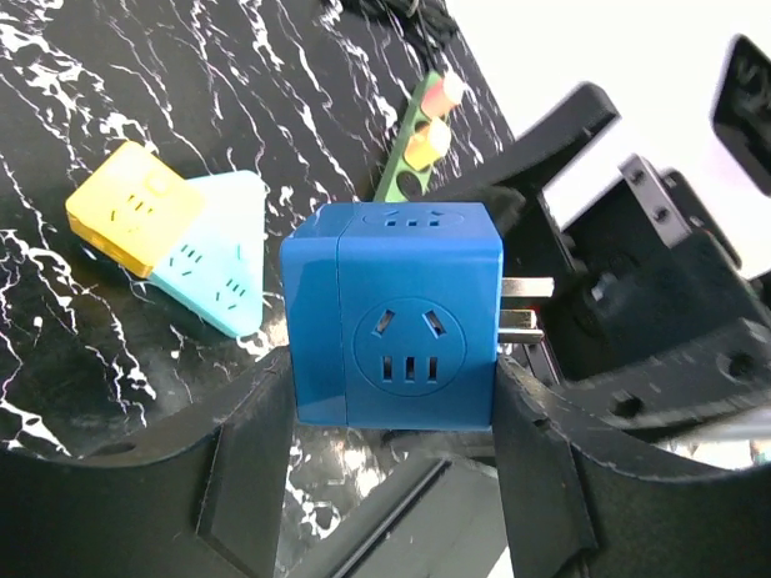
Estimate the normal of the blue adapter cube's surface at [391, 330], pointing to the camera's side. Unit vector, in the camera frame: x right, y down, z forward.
[-0.09, 0.29, -0.95]
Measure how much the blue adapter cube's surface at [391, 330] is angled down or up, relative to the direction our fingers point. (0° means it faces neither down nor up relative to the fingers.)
31 degrees up.
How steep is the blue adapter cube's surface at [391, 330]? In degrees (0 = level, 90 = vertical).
55 degrees.
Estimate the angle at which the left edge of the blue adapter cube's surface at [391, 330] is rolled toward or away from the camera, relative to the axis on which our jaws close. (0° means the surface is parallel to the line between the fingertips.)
3 degrees away from the camera.
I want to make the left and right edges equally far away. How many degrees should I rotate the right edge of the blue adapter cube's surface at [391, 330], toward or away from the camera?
Turn it 5 degrees away from the camera.
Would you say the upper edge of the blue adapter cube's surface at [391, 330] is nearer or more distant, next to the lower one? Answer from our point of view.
Nearer.
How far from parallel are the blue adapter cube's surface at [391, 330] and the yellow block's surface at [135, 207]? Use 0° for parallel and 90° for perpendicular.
41 degrees.
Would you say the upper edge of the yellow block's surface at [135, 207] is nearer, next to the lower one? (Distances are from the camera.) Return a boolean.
False
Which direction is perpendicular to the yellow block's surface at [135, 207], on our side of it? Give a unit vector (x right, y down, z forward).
[0.49, -0.11, -0.87]
